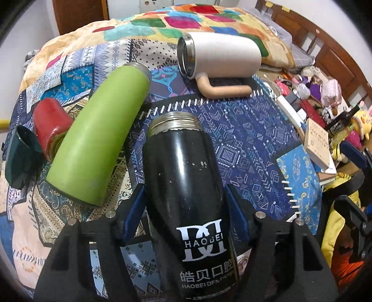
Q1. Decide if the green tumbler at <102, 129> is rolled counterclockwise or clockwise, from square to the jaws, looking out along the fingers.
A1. clockwise

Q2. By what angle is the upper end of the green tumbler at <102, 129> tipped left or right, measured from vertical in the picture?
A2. right by 25 degrees

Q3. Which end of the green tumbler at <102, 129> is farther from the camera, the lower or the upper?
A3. upper

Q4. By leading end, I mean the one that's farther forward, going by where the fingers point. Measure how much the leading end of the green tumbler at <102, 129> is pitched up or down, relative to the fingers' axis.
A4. up by 49 degrees

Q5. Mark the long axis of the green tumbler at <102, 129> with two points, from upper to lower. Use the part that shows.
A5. <141, 64> and <77, 201>

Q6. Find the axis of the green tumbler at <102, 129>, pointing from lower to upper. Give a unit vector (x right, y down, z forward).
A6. [0.16, -0.89, 0.42]

